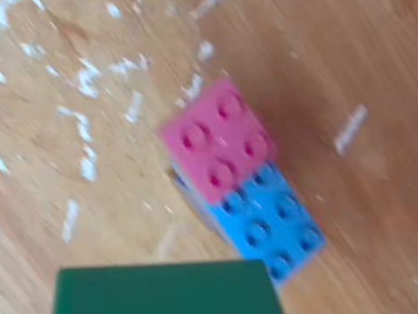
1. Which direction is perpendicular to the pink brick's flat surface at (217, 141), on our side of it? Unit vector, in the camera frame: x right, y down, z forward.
x=0.23, y=0.19, z=-0.96
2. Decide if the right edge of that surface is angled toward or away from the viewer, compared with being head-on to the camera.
Away from the viewer.
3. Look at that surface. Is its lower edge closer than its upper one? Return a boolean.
False
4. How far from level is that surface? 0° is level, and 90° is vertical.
5 degrees.
